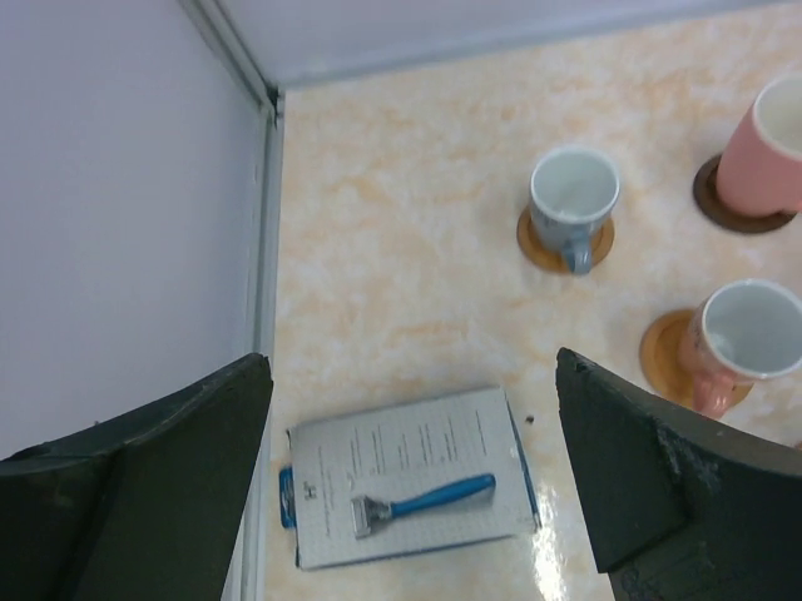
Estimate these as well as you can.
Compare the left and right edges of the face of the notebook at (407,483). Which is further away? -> The left edge.
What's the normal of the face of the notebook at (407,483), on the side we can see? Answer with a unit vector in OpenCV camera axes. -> [-0.19, -0.33, -0.92]
